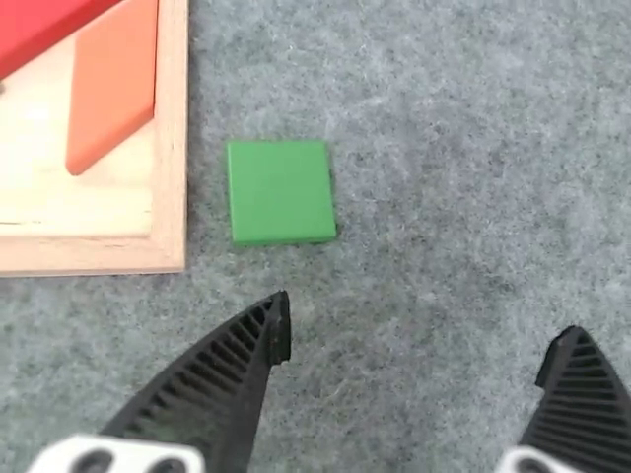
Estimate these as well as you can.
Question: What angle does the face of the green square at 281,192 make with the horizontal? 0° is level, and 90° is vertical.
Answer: 2°

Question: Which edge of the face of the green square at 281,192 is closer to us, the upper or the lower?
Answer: the lower edge

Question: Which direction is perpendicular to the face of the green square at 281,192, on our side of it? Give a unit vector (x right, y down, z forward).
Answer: [0.20, -0.24, -0.95]

